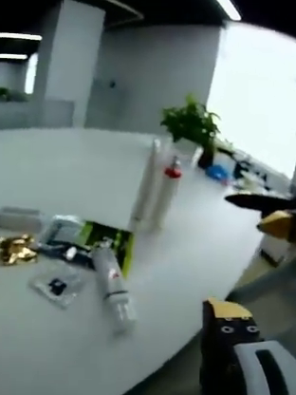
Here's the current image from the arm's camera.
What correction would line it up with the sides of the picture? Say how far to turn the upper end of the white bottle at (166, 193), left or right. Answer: Turn it 18 degrees left.
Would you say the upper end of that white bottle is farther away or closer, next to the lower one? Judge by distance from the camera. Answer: Closer.
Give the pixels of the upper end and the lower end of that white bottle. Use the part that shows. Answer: (177, 157) and (153, 229)
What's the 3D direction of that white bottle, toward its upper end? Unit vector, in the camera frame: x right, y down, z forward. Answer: x=0.28, y=-0.89, z=-0.36
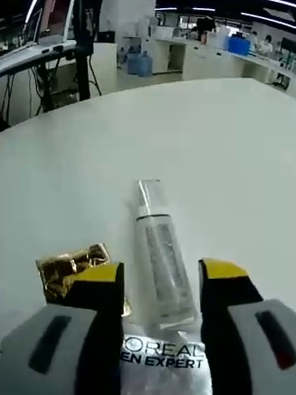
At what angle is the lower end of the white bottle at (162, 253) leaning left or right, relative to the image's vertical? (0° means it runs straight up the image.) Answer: 14 degrees right.
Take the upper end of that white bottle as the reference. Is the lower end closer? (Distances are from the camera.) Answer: Yes.
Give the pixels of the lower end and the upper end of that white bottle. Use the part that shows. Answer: (181, 326) and (145, 179)
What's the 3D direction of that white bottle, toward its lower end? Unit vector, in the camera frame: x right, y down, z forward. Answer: x=0.16, y=0.74, z=-0.66
